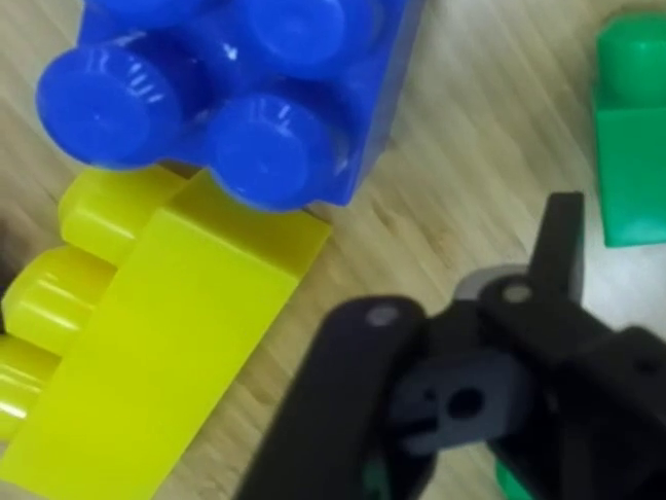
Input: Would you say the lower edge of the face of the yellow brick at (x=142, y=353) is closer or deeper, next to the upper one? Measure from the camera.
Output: Deeper.
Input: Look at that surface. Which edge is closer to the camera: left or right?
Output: The right edge.
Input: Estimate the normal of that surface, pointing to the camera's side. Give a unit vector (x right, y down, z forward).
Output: (-0.24, 0.44, -0.87)
